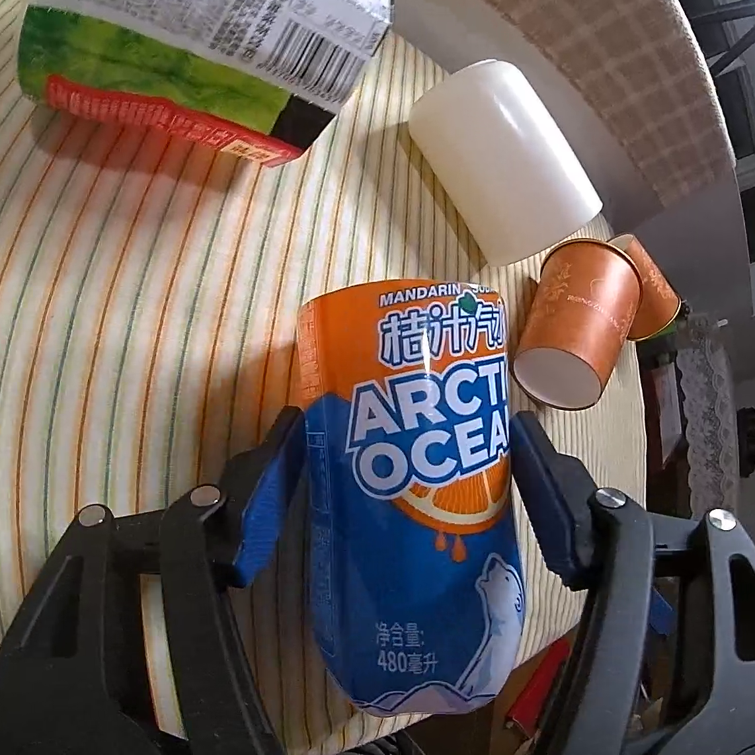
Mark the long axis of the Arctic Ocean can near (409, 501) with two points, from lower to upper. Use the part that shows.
(423, 715) and (395, 280)
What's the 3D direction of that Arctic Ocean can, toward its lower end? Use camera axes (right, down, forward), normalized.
[0.05, 0.99, -0.15]
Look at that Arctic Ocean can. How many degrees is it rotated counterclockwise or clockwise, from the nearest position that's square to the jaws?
Counterclockwise by 4°.
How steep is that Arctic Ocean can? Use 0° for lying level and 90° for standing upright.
1°.
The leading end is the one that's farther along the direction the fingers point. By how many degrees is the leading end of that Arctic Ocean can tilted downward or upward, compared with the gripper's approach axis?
Upward by 58°.
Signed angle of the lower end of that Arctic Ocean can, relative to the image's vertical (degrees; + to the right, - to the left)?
4
